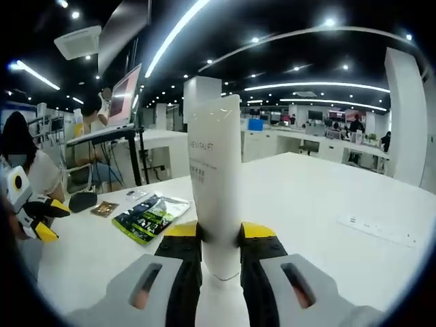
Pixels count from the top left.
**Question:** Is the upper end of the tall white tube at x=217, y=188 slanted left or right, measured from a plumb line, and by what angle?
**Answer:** Left by 3°

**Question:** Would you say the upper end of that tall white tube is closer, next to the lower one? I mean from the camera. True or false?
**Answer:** True

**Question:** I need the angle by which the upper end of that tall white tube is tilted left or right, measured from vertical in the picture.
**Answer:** Left by 3°

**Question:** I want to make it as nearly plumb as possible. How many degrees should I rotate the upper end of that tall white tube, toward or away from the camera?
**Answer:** Turn it toward the camera by 3°

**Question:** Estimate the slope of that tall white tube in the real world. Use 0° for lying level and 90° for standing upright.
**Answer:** 86°

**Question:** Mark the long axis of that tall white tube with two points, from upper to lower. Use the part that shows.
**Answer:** x=213, y=95 and x=223, y=280

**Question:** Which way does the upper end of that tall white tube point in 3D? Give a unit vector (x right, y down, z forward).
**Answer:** x=-0.05, y=-0.97, z=-0.23

